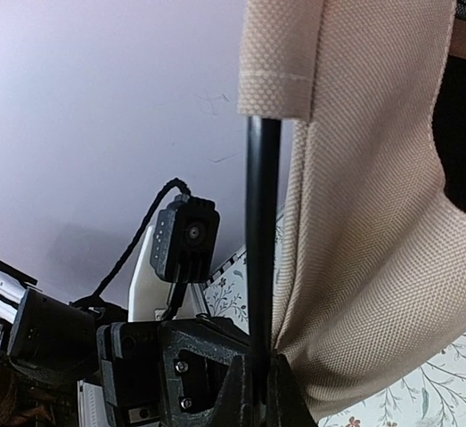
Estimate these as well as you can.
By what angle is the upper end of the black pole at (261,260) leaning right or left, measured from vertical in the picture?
1° right
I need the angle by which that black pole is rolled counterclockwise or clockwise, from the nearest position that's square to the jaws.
1° clockwise
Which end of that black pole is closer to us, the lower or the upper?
upper
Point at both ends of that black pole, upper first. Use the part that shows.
(262,117) and (259,403)
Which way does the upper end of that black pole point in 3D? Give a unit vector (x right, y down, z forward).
(-0.03, -0.90, -0.43)
